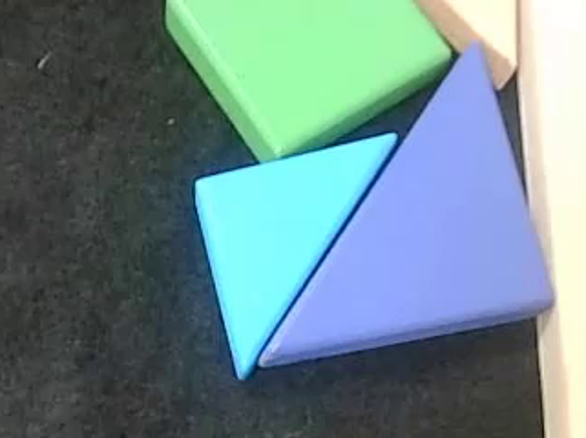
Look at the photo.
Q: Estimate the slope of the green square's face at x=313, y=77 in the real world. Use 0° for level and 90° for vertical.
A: 3 degrees
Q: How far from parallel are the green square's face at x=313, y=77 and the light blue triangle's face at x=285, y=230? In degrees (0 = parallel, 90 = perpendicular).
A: 1 degree
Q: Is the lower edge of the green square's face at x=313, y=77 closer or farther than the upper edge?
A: closer
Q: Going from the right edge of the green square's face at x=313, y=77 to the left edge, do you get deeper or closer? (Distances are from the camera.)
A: closer
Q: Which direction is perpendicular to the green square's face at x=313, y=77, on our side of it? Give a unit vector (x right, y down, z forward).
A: x=0.17, y=-0.37, z=-0.91
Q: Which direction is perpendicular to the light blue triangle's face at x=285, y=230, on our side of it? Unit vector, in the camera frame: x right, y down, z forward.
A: x=0.15, y=-0.36, z=-0.92
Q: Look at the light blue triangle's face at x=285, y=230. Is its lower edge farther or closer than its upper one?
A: closer
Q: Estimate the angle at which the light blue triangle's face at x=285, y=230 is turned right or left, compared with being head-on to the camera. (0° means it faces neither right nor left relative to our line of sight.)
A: 9 degrees right
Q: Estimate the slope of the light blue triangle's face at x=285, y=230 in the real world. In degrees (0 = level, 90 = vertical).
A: 1 degree
